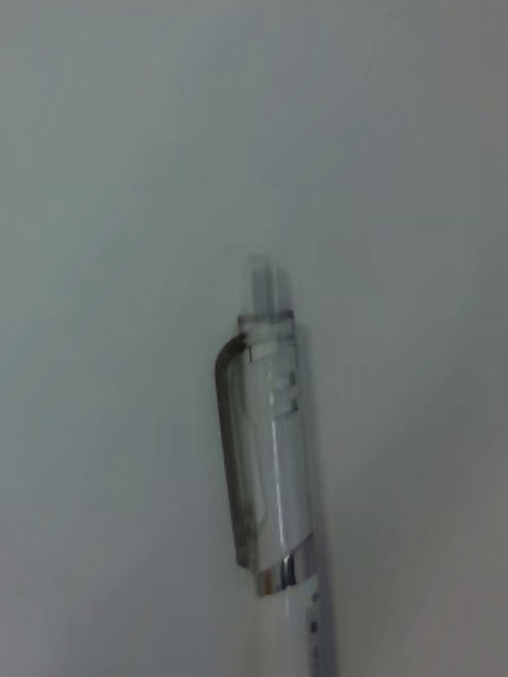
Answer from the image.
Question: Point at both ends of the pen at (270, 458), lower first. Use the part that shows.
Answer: (288, 676) and (253, 259)

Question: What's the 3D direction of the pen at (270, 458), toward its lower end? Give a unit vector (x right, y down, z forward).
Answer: x=0.07, y=1.00, z=-0.01

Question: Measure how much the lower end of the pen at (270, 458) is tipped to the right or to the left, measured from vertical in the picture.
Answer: 5° to the right

